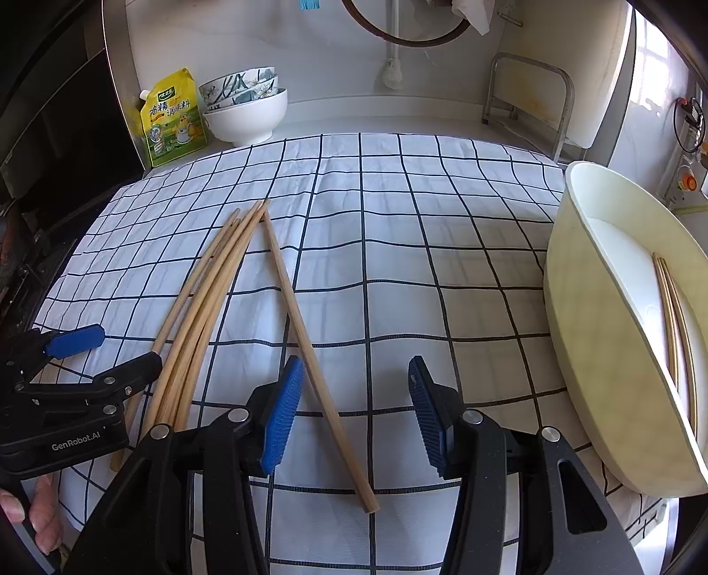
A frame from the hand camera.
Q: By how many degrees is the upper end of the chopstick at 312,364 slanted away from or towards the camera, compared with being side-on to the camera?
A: away from the camera by 38°
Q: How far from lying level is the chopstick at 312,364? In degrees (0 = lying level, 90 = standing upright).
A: 1°
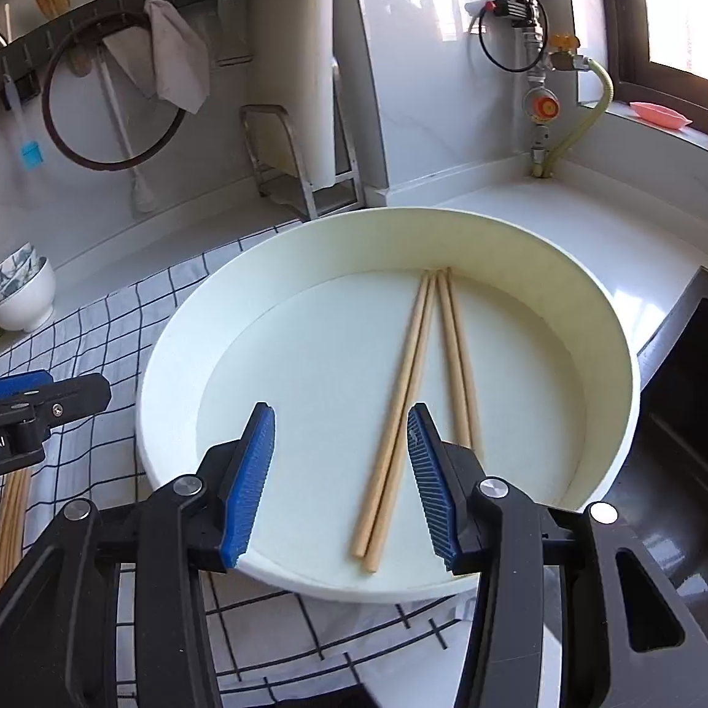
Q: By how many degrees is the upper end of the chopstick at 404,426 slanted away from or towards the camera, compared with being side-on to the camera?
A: away from the camera by 38°
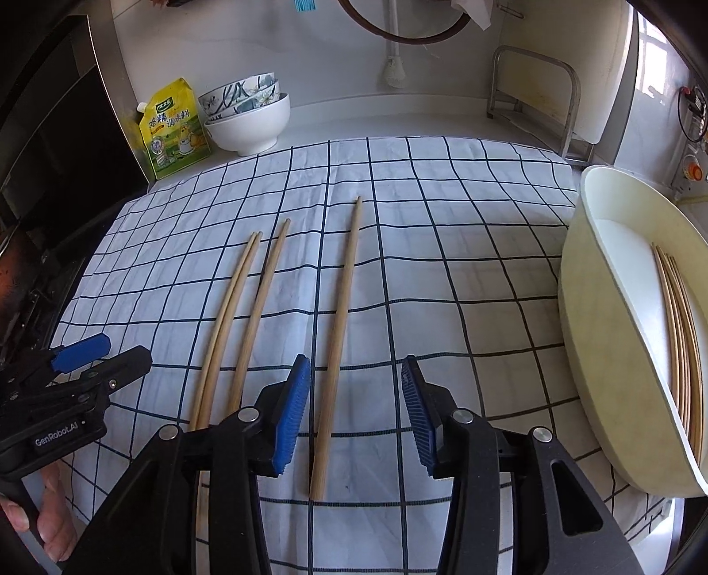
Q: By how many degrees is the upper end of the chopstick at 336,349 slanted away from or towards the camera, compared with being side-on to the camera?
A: away from the camera by 33°
